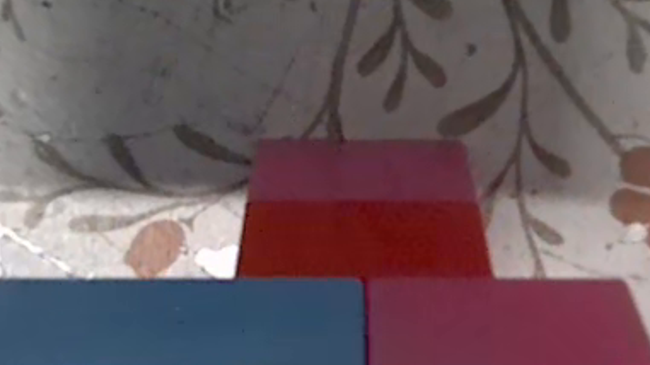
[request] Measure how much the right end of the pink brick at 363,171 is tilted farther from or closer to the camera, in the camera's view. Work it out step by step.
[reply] Ends: right 477,173; left 250,170
Axis, left to right (right, down, forward): (1.00, 0.01, -0.05)
Result: closer by 1 degree
